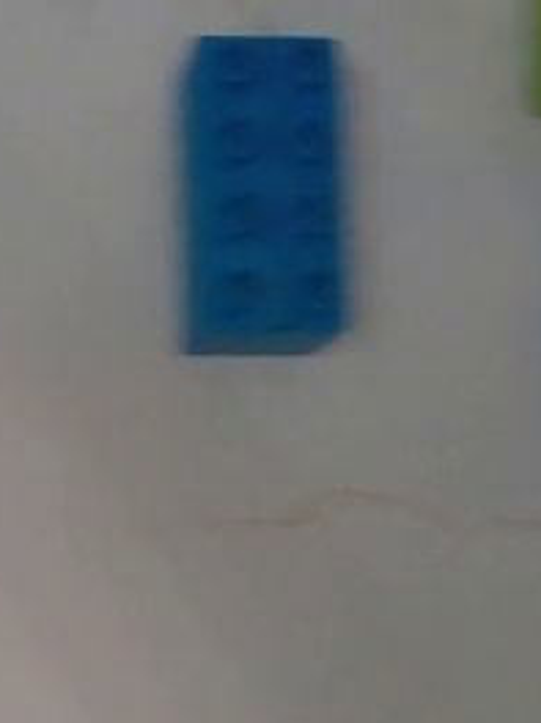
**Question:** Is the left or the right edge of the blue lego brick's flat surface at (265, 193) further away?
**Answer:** right

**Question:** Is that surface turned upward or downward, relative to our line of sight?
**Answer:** up

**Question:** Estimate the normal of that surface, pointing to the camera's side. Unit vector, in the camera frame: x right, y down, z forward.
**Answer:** (0.21, -0.24, -0.95)

